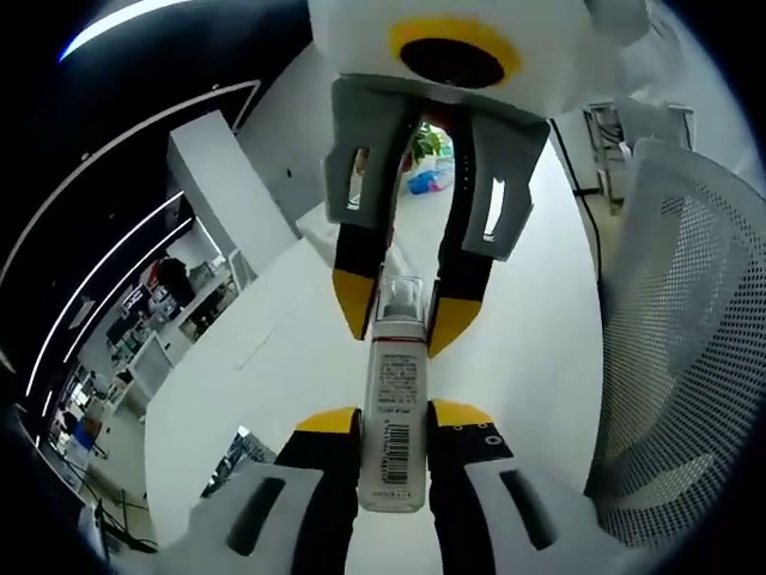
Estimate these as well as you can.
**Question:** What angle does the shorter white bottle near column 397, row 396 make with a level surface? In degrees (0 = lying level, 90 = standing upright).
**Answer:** 15°

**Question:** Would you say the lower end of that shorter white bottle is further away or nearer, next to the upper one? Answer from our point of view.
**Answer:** Nearer

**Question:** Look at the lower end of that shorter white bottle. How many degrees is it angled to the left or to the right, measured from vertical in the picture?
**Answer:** To the left by 2°

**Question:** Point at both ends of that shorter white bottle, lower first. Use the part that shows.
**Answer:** column 391, row 512 and column 400, row 277

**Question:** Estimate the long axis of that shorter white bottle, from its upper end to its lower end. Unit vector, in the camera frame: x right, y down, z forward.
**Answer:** x=-0.06, y=0.78, z=-0.63

